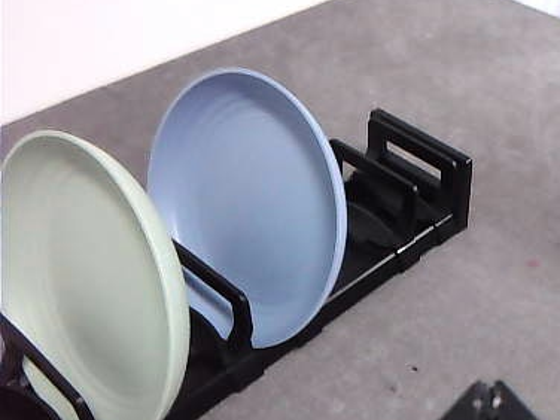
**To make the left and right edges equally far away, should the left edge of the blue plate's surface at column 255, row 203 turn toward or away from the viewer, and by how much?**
Turn it 44° toward the viewer

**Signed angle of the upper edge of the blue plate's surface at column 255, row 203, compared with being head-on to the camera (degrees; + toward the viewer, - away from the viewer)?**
3

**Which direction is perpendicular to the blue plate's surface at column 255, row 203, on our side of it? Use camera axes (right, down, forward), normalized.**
[-0.67, 0.05, -0.74]

